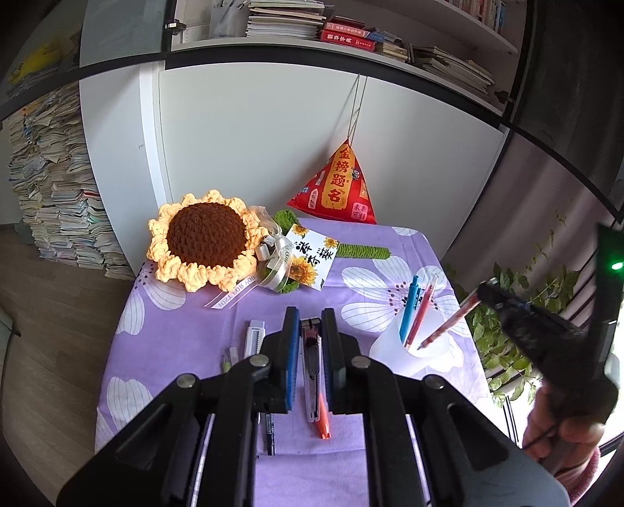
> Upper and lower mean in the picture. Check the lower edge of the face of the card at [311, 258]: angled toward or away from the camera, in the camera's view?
Toward
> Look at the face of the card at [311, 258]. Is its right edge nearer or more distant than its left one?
More distant
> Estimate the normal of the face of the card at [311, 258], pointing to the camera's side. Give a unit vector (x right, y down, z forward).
(0.21, -0.61, -0.77)
